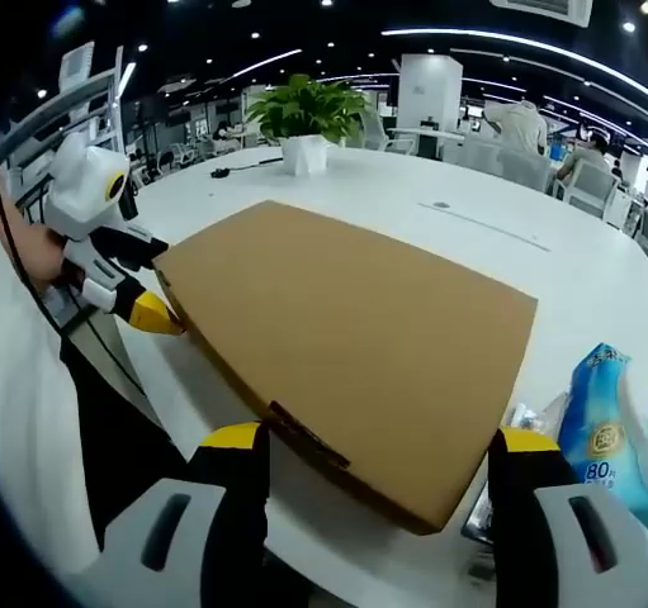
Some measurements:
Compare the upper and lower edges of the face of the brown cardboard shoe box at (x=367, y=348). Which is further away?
The upper edge
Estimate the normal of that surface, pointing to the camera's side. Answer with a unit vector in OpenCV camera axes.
x=-0.10, y=-0.71, z=-0.69
